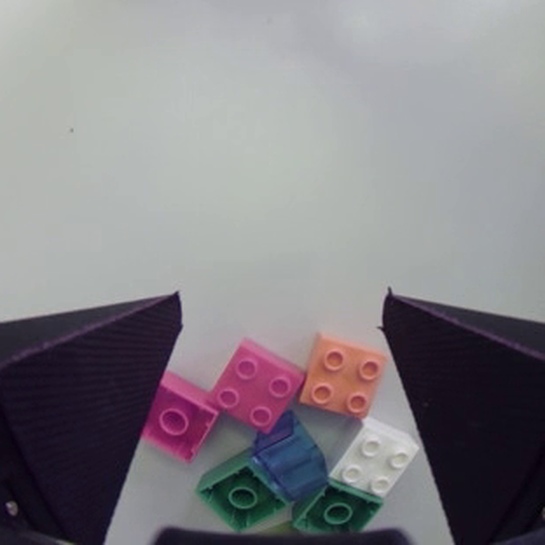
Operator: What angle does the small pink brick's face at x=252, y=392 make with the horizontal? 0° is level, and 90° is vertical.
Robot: 1°
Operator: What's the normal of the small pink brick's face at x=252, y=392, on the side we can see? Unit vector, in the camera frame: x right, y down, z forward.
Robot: (-0.01, -0.02, -1.00)
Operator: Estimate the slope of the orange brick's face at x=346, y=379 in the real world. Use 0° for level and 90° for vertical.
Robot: 2°
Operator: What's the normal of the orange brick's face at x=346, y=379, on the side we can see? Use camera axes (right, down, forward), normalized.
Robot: (-0.06, -0.05, -1.00)
